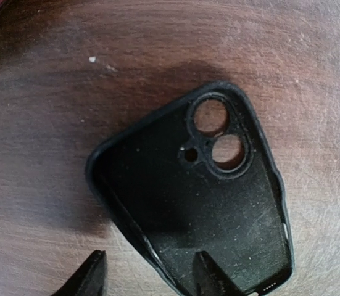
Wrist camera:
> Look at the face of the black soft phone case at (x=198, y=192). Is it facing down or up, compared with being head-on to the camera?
down
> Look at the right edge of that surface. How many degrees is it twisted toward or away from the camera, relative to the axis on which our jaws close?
2 deg away from the camera
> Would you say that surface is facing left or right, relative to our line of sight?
right
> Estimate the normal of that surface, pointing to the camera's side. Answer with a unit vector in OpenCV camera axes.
x=0.12, y=0.23, z=-0.96
